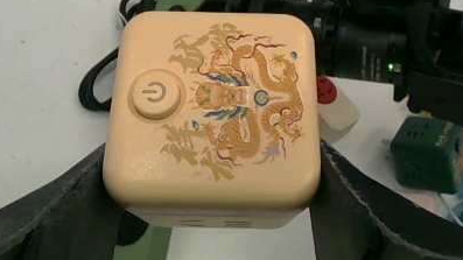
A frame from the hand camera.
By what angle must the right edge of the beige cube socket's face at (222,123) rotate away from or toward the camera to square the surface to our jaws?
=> turn it toward the camera by 1°
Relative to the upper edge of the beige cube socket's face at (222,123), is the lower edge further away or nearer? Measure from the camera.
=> nearer
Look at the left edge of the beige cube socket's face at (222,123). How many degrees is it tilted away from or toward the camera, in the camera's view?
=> away by 1°
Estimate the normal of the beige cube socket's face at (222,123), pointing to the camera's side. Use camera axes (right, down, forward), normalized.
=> (0.01, -0.18, -0.98)
